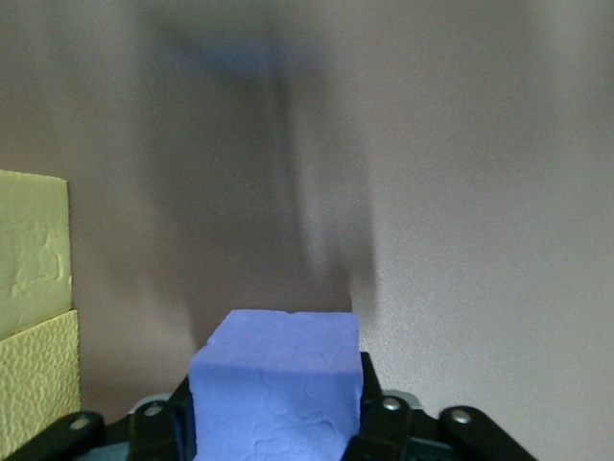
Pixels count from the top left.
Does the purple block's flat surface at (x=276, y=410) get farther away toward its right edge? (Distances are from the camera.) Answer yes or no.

No.

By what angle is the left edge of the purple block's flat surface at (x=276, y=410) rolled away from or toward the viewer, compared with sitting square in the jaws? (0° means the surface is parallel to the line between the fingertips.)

Away by 5 degrees.

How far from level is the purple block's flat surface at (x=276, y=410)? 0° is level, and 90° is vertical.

5 degrees.

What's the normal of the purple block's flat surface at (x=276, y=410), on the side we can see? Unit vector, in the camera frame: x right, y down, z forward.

(-0.08, 0.02, -1.00)

